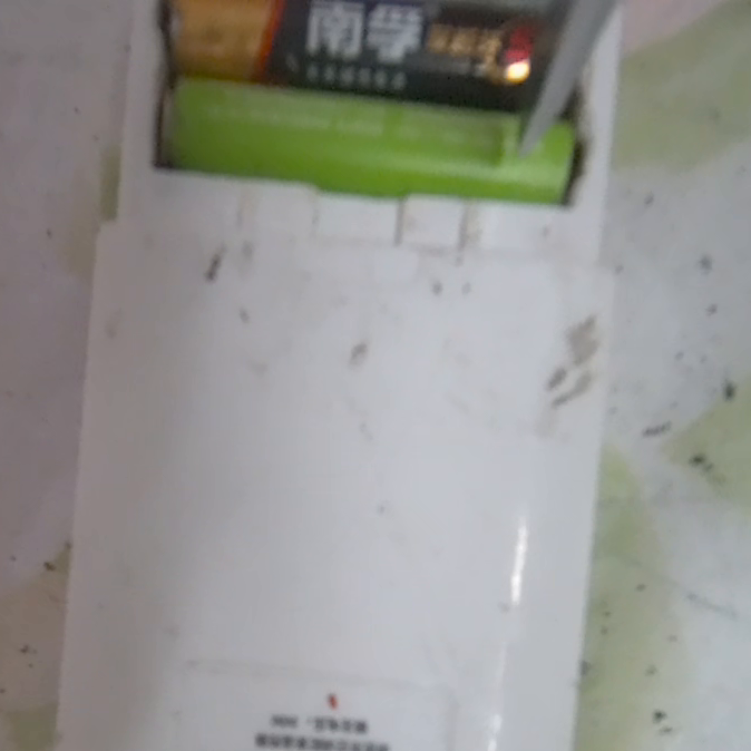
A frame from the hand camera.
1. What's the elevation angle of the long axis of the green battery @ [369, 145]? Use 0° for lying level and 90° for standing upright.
14 degrees
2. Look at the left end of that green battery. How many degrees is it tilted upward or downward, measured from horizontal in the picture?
5 degrees up
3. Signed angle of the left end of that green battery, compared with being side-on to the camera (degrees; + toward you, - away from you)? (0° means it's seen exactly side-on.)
3
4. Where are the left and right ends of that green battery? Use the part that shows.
[169, 126] and [573, 164]
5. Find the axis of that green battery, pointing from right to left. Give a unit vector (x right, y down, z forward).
[-0.99, -0.10, -0.09]
